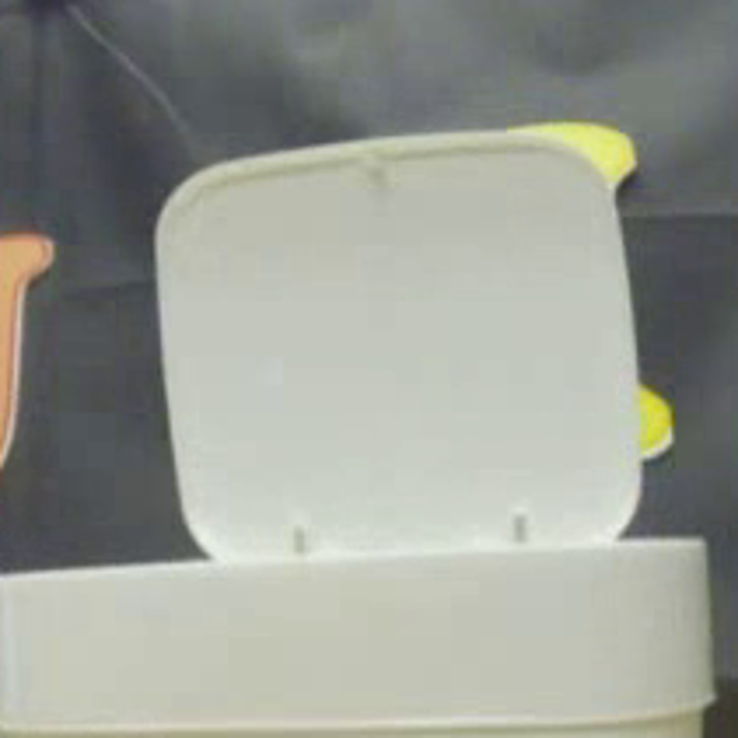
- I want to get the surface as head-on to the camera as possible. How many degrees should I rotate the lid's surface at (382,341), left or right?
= turn it 10° right
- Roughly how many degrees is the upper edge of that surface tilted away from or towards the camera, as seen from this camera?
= 3° away
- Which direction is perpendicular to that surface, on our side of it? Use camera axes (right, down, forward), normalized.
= x=-0.19, y=-0.03, z=-0.98
